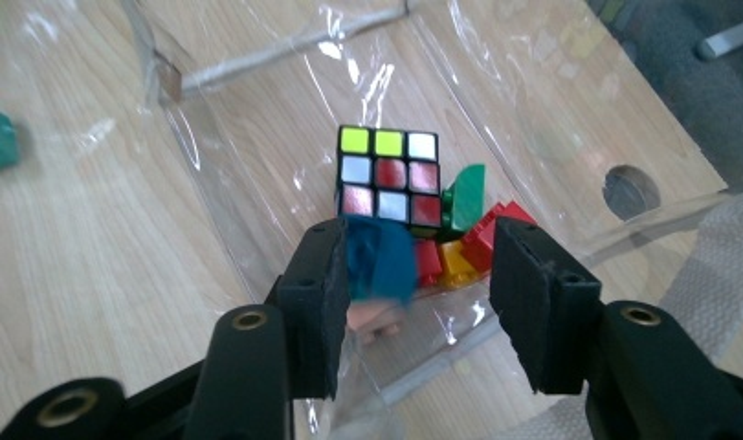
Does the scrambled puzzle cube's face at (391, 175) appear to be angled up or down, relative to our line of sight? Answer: up
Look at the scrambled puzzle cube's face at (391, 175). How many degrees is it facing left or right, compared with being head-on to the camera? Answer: right by 10 degrees
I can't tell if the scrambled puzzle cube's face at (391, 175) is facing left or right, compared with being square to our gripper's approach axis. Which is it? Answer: right
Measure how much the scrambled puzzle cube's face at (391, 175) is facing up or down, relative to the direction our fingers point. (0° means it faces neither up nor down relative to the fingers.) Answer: up by 34 degrees
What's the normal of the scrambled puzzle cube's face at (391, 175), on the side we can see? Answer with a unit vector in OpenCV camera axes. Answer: [0.11, -0.28, -0.95]
